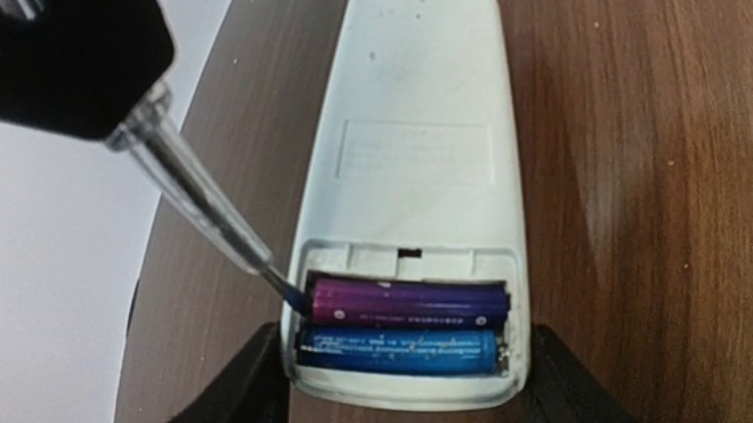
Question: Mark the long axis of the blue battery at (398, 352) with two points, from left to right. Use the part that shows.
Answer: (299, 347) and (498, 351)

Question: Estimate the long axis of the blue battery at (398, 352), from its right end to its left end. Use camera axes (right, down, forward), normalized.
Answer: (-1.00, -0.02, 0.08)

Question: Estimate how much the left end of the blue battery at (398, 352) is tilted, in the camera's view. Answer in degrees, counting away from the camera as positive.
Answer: 1

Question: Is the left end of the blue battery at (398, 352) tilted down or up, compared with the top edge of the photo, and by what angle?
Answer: 1 deg up.

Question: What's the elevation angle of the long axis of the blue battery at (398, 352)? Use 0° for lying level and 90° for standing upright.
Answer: 44 deg.

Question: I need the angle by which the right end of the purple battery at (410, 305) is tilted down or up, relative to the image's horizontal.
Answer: 2 deg down.

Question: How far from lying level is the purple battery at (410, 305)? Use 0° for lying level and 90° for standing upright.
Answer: 44 deg.

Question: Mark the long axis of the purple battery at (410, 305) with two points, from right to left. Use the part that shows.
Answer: (508, 306) and (312, 298)

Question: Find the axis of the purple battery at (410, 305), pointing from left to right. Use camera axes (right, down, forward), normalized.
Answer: (0.99, 0.05, -0.10)

